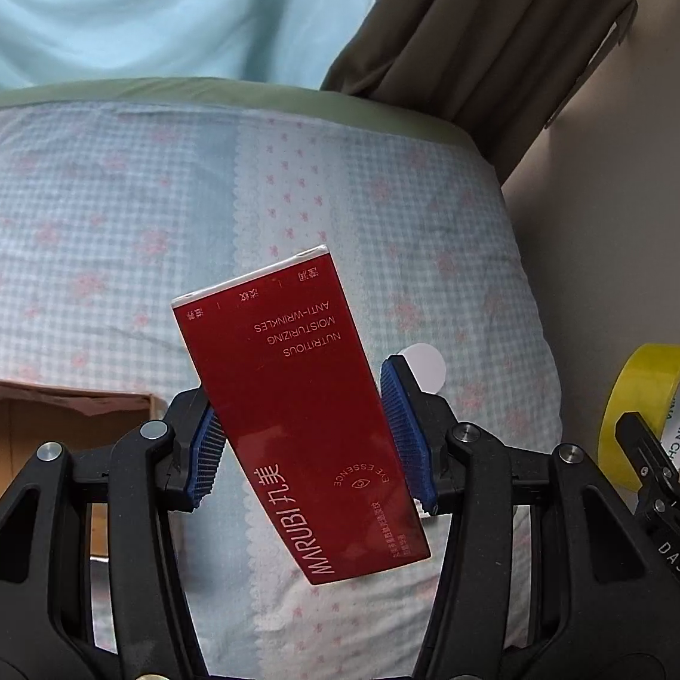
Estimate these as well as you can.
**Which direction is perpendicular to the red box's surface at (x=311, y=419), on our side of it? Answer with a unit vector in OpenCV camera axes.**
x=0.04, y=0.17, z=-0.98

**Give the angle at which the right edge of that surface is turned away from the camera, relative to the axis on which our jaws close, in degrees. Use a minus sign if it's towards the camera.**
-3

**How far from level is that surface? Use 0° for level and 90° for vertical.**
28 degrees

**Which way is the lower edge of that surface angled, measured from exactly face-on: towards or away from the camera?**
away from the camera

